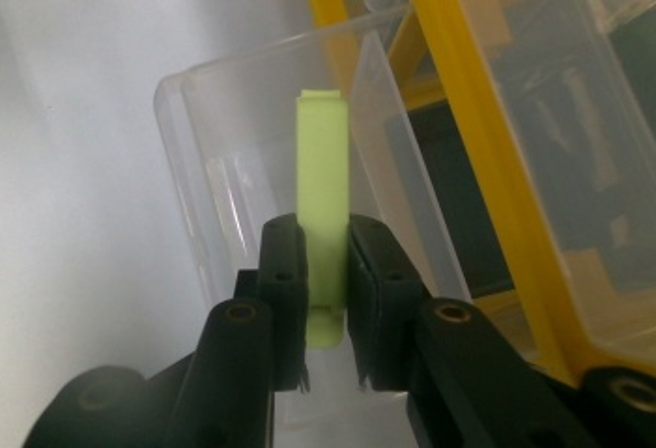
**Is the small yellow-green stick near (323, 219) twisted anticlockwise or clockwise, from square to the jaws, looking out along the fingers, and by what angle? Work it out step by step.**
Ends: upper (316, 91); lower (330, 346)
Axis, lower to upper (right, down, forward): [-0.05, -0.98, -0.19]
Fingers: [-0.10, -0.30, 0.95]
Result: Anticlockwise by 5°

